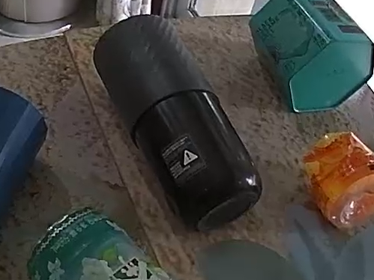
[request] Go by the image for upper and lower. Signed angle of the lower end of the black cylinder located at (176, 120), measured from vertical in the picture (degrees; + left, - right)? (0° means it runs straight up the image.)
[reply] -29
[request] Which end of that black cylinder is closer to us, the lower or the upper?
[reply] The lower end
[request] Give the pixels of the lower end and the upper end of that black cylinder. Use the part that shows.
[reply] (232, 221) and (119, 21)
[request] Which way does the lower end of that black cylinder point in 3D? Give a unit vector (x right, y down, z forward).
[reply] (0.43, 0.78, -0.45)
